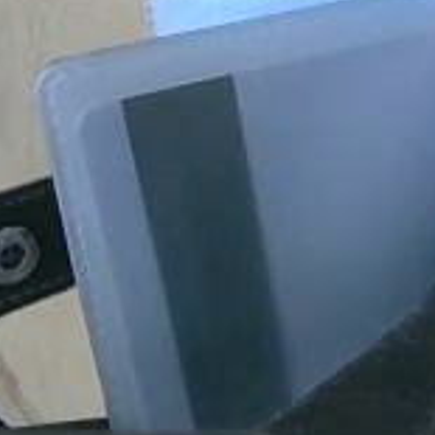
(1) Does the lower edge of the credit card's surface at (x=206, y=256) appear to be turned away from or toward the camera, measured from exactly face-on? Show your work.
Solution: Normal (right, down, forward): [0.36, 0.27, -0.89]
Result: away from the camera
